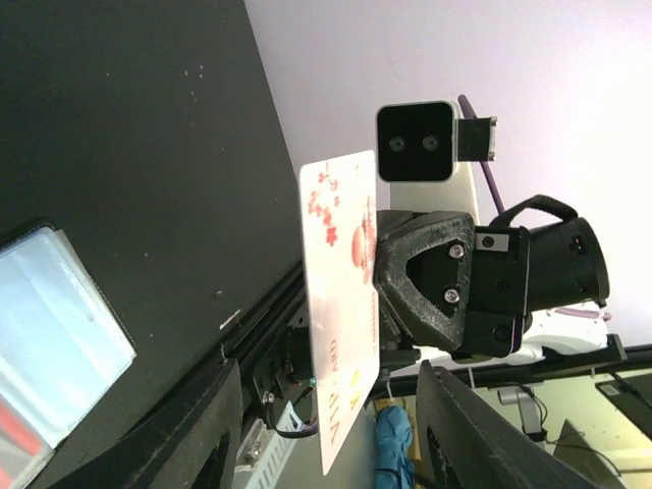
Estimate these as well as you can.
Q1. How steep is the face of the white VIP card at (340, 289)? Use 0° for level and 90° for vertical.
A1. 18°.

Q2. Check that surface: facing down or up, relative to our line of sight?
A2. Down.

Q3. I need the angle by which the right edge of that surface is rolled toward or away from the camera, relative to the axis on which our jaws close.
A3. Away from the camera by 65°.

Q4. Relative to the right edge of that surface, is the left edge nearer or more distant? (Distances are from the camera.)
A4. Nearer.

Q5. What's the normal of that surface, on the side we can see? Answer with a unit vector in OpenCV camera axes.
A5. (0.90, 0.07, -0.42)

